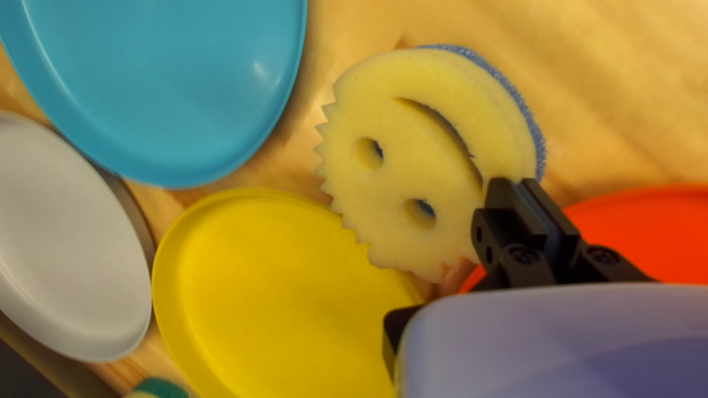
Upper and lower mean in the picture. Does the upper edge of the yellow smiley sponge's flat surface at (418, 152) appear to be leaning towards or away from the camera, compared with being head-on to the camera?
towards
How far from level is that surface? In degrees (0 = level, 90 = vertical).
19 degrees
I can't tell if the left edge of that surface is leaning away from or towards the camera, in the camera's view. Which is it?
away
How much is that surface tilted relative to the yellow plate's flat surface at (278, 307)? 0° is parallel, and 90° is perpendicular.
19 degrees
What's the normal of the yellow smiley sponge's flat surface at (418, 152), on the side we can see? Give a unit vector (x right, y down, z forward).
[-0.55, 0.43, -0.72]
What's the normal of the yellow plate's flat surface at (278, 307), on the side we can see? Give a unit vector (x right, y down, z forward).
[-0.29, 0.34, -0.90]
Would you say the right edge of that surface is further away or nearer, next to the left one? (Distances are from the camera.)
nearer
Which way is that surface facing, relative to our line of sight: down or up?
down
